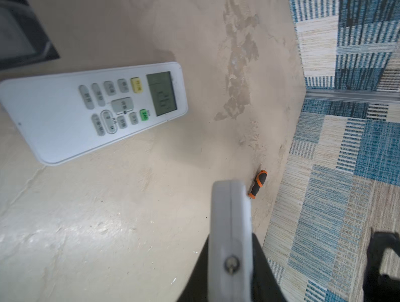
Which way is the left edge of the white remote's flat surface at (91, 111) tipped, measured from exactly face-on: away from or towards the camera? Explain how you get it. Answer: Normal (right, down, forward): [0.71, 0.26, -0.66]
Result: towards the camera
